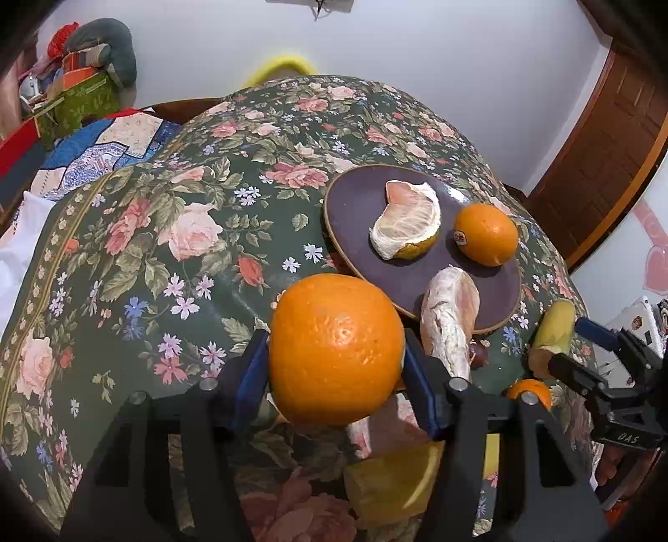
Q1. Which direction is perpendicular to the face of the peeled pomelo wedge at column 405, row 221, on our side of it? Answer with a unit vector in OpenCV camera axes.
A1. (-0.06, -0.67, -0.74)

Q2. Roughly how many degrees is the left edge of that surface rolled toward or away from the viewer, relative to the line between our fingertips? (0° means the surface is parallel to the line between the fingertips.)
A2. away by 4 degrees

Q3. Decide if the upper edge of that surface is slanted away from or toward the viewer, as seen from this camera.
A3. away

